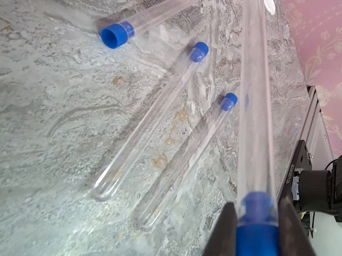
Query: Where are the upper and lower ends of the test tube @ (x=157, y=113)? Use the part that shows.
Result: (x=205, y=44) and (x=97, y=200)
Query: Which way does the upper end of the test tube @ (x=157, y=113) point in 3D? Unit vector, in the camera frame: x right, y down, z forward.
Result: x=0.46, y=-0.75, z=0.48
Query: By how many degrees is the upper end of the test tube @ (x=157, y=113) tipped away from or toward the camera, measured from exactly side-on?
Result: Away from the camera by 33 deg.
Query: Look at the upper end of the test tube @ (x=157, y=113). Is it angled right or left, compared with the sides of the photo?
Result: Right.
